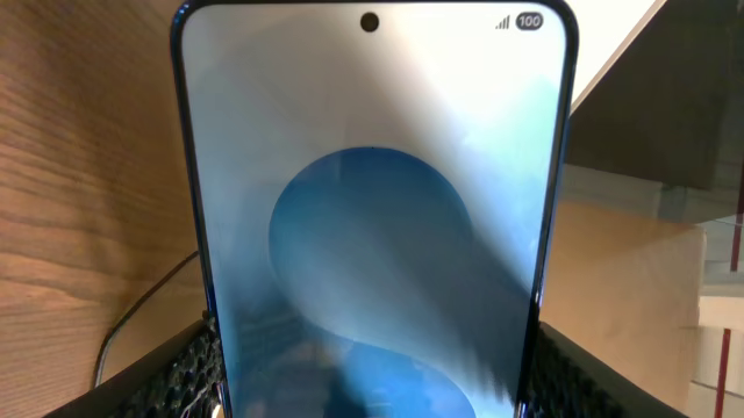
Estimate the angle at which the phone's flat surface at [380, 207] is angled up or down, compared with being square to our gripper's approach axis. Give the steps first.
Normal (right, down, forward): (-0.04, 0.28, -0.96)
Fingers: (0.01, -0.44, 0.90)
Result: up by 10°
